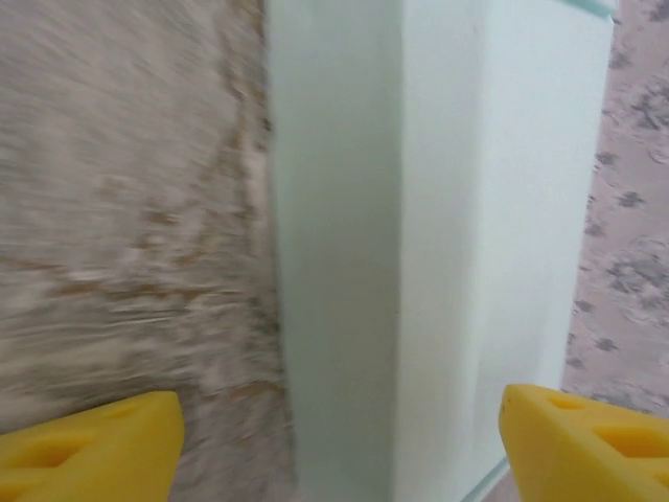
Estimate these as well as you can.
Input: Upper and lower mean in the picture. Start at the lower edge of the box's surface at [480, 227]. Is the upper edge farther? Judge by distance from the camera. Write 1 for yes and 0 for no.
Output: 0
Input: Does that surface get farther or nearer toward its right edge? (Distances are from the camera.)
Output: farther
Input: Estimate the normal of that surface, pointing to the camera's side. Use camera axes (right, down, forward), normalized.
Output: [0.64, 0.20, -0.74]
